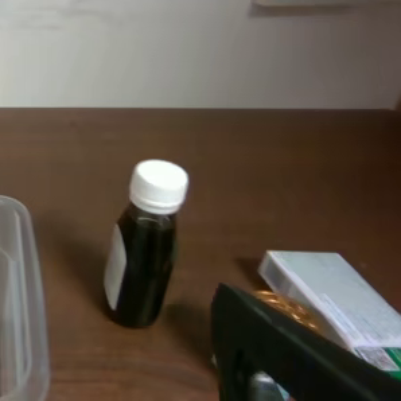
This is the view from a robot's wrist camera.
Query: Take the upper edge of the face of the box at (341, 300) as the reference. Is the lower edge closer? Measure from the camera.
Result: Yes
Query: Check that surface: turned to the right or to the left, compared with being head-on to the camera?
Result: To the right
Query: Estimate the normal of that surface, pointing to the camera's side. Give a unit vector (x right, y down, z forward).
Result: x=0.20, y=-0.83, z=-0.52
